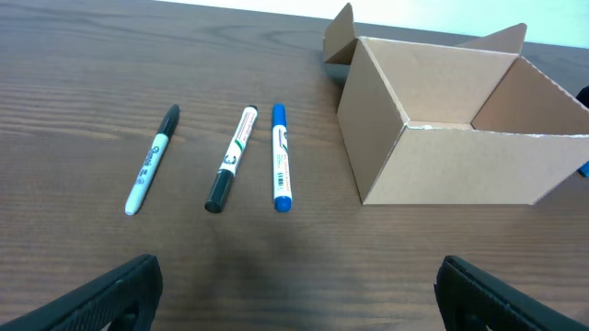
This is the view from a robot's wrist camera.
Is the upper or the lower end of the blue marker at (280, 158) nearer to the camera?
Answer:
Lower.
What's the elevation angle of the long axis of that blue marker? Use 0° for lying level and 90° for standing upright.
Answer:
0 deg.
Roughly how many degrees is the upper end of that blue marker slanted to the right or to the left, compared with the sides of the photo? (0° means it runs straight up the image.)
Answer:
Left by 3 deg.
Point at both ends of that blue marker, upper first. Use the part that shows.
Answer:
(277, 104) and (282, 212)
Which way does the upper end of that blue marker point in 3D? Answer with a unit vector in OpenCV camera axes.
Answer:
x=-0.07, y=-0.74, z=0.67
